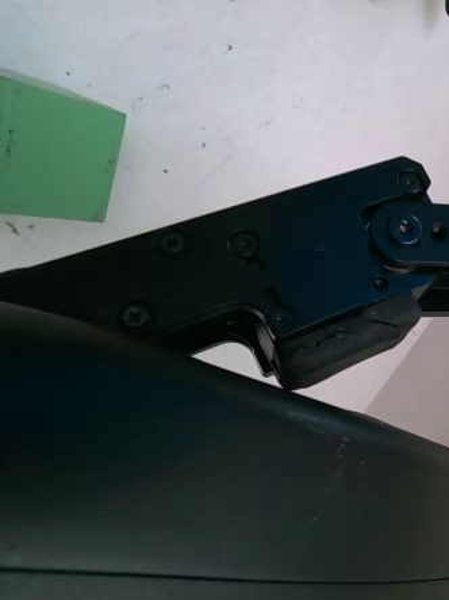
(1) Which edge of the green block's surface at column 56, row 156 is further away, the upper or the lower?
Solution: lower
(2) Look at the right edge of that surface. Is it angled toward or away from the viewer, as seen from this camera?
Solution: away
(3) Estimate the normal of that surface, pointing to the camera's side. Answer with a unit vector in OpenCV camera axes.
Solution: [0.67, 0.41, -0.62]
